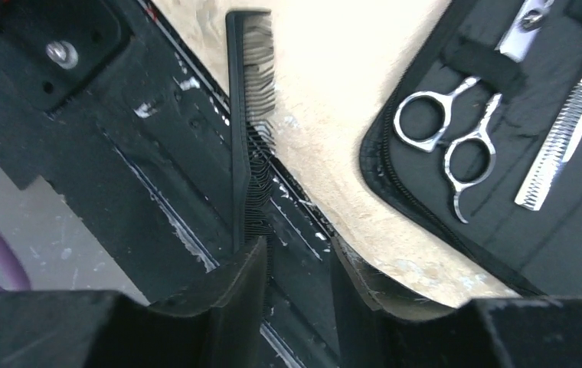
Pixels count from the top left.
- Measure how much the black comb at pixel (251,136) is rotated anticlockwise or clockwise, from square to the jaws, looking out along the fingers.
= 2° clockwise
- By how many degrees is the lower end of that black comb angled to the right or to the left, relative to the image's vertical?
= 1° left
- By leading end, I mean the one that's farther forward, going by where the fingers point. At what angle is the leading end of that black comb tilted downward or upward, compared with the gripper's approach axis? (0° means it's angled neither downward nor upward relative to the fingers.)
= 50° up
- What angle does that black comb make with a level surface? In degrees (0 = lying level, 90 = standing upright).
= 1°
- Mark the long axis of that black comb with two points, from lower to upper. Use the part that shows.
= (249,250) and (253,9)
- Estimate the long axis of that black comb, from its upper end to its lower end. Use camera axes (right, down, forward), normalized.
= (-0.03, 0.99, 0.10)
